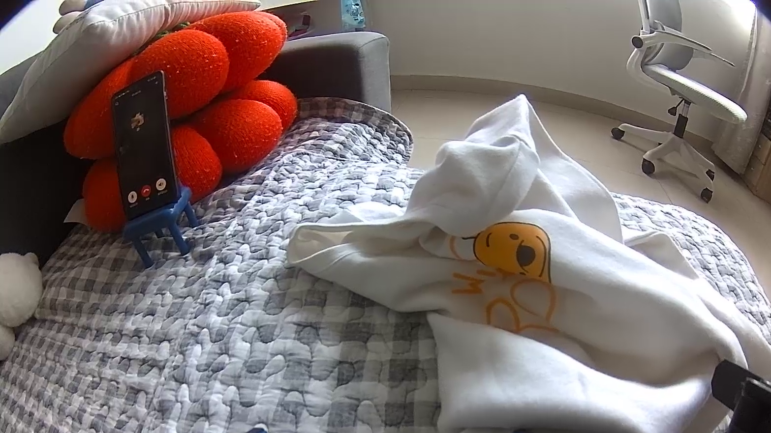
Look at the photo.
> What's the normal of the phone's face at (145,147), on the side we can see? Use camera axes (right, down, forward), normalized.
(0.10, 0.01, -1.00)
